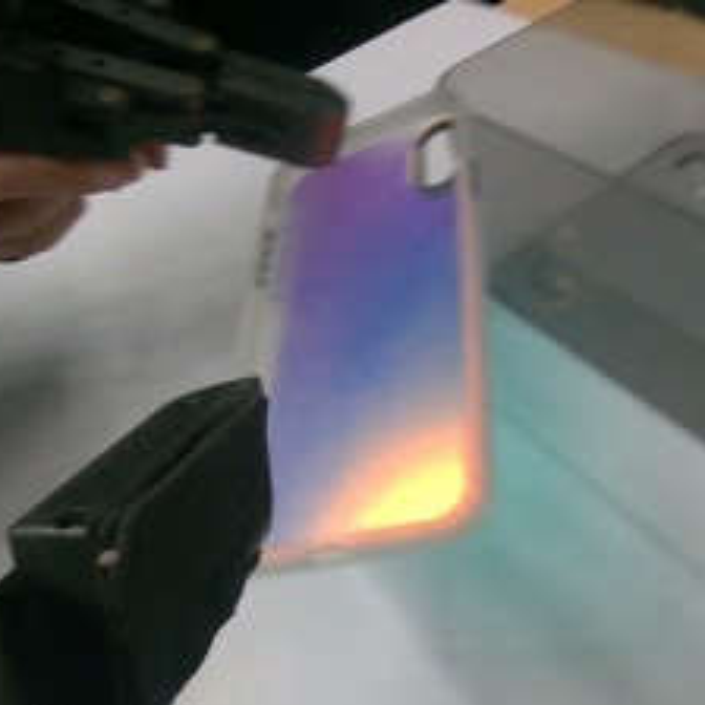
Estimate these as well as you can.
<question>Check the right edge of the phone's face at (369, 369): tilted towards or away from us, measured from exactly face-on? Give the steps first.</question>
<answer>Normal (right, down, forward): [-0.56, -0.56, -0.61]
Result: towards</answer>
